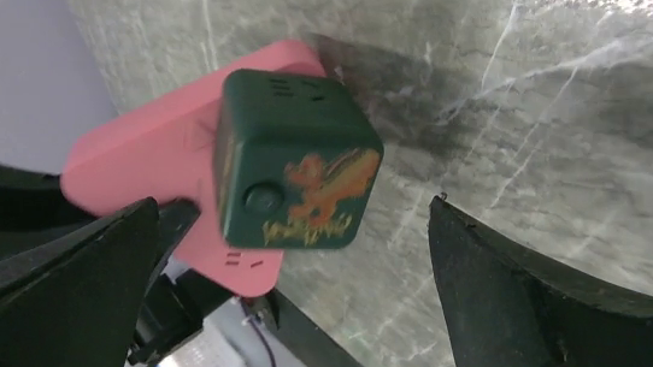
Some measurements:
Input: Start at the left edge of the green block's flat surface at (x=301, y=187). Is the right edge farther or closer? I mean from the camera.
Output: farther
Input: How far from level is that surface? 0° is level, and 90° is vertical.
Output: 59 degrees
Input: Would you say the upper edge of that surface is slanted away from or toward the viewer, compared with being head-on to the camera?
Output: toward
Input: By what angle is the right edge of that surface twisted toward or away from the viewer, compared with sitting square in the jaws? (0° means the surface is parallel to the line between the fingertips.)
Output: 10 degrees away
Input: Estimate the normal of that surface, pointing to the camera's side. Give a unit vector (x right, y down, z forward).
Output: x=0.20, y=0.59, z=-0.78
